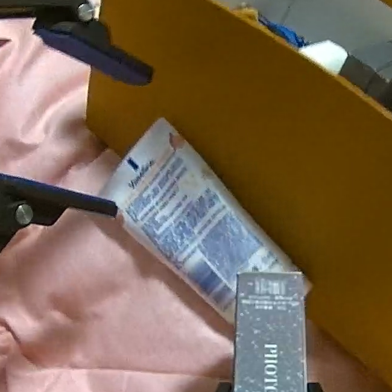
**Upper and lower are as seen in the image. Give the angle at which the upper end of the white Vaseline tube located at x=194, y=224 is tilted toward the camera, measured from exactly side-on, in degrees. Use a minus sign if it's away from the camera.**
-6

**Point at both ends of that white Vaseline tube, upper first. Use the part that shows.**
x=123, y=151 and x=266, y=298

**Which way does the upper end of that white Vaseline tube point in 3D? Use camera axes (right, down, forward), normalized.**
x=-0.69, y=-0.71, z=0.14

